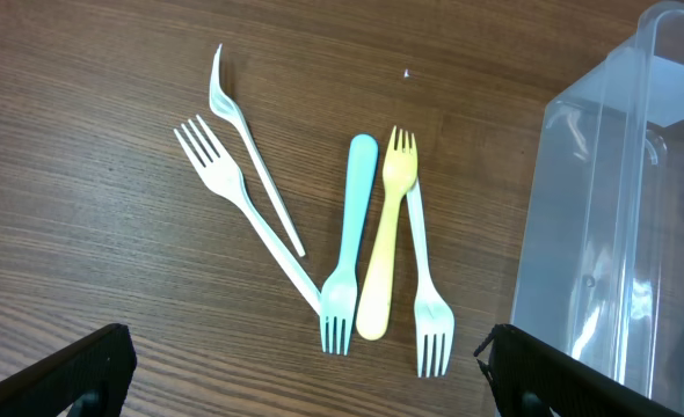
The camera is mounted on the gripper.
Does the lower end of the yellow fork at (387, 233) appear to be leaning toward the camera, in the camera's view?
yes
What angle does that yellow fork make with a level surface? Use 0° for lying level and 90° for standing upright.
1°
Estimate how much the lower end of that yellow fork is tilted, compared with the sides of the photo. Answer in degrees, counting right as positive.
-10
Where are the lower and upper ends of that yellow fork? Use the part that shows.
(368, 339) and (406, 128)
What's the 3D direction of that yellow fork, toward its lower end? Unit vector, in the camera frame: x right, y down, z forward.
x=-0.20, y=0.95, z=-0.23
